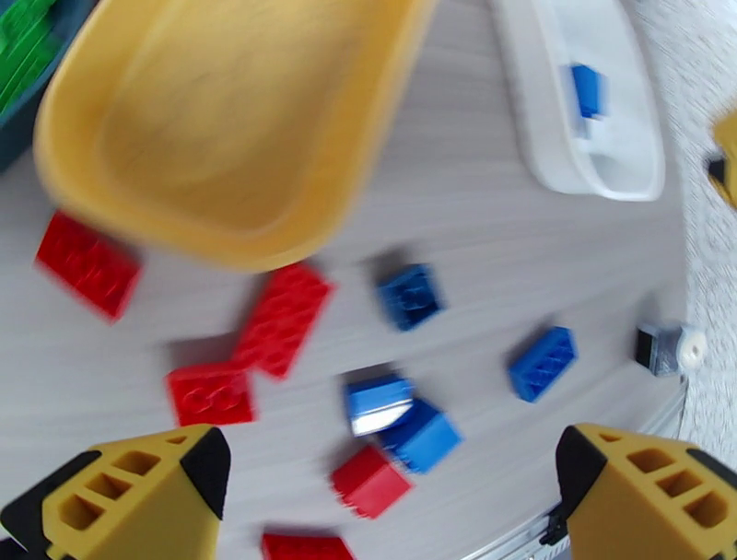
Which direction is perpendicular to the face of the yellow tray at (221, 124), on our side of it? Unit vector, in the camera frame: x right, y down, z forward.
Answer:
x=0.40, y=0.06, z=-0.92
